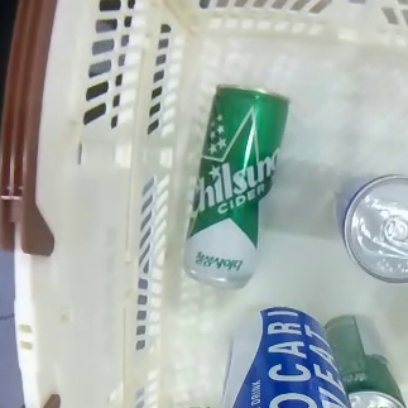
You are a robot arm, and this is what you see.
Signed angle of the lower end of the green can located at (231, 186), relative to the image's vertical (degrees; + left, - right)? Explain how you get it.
Ends: lower (214, 285); upper (250, 87)
Result: 10

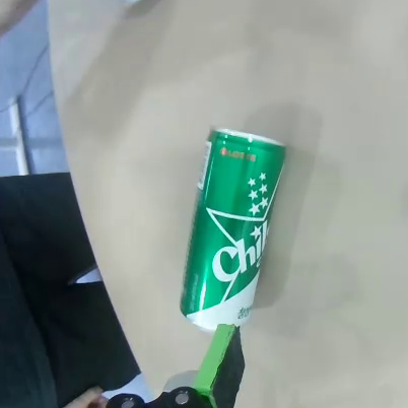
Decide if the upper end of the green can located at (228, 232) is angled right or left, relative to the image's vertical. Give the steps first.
Ends: upper (250, 134); lower (210, 330)
Result: Right.

